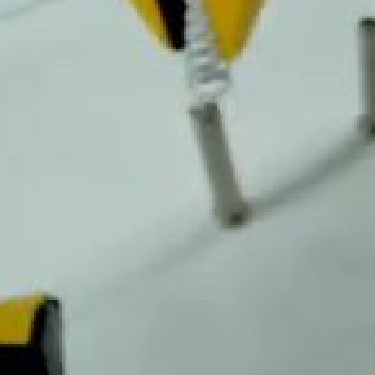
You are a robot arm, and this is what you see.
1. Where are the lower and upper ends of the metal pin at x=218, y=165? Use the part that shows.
x=235, y=225 and x=203, y=104
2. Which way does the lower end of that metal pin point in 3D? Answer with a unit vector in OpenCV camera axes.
[0.23, 0.72, 0.66]
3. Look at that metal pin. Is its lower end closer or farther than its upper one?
Farther.
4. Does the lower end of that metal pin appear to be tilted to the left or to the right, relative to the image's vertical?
Right.
